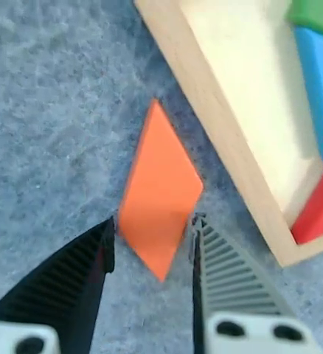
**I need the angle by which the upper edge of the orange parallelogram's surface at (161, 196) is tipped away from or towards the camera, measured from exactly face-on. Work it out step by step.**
Normal (right, down, forward): (0.11, 0.49, -0.87)
Result: 33 degrees towards

